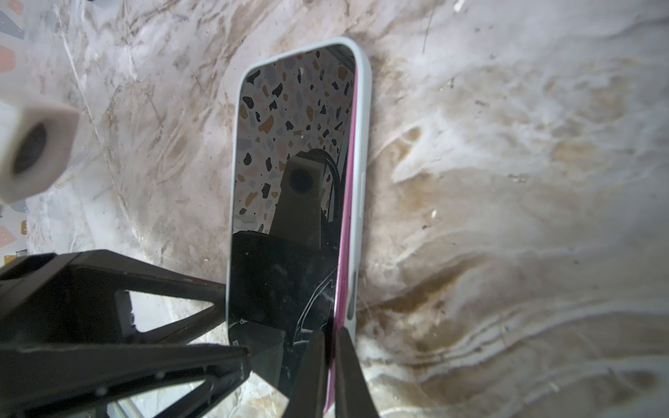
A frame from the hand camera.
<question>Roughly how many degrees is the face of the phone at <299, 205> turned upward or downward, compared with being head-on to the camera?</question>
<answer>0 degrees.</answer>
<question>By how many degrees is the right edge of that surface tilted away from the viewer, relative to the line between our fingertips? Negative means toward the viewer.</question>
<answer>-31</answer>
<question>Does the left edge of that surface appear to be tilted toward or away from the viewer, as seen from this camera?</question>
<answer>Away from the viewer.</answer>
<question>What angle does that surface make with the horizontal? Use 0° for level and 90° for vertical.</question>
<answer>3 degrees.</answer>
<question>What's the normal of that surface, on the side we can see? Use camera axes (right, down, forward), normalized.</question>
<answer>(-0.50, 0.01, -0.87)</answer>
